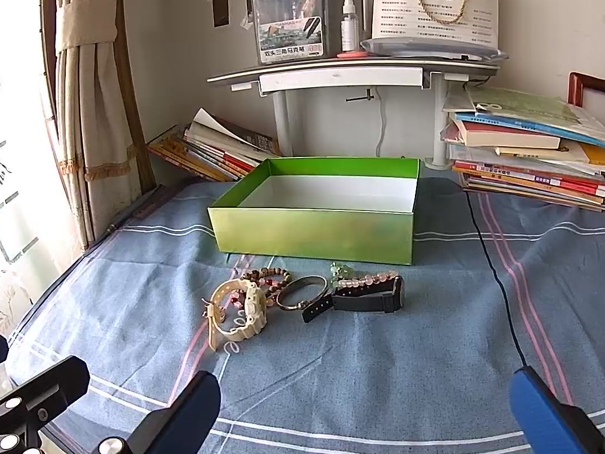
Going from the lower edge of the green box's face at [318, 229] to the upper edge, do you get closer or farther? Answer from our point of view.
Closer.
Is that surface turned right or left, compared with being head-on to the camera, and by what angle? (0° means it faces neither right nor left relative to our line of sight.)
Left by 19°.
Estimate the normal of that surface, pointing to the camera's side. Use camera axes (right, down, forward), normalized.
x=-0.32, y=0.49, z=-0.81
